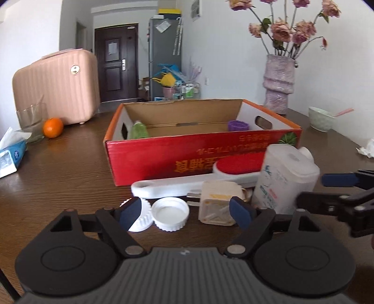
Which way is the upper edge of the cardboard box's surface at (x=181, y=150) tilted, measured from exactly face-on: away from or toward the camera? toward the camera
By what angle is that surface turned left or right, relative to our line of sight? 13 degrees right
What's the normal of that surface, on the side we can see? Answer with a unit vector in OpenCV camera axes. x=0.23, y=0.44, z=-0.87
